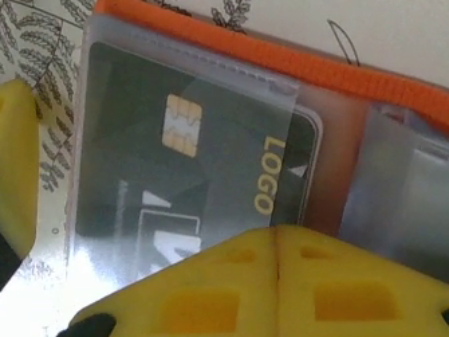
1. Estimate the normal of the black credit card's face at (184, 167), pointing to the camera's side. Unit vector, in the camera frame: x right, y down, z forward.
(-0.58, 0.34, -0.74)
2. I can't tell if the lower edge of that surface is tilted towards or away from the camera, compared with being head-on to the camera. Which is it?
away
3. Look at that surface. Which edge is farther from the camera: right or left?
left
